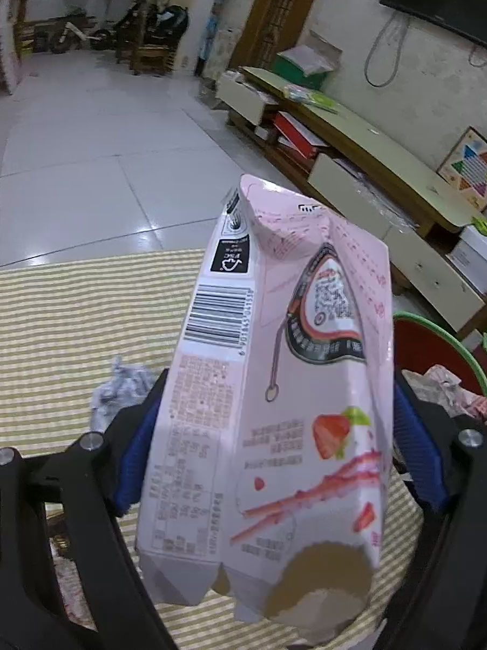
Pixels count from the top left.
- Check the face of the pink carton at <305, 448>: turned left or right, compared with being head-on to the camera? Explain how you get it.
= Normal (right, down, forward): [-0.53, -0.43, -0.73]
Result: Left
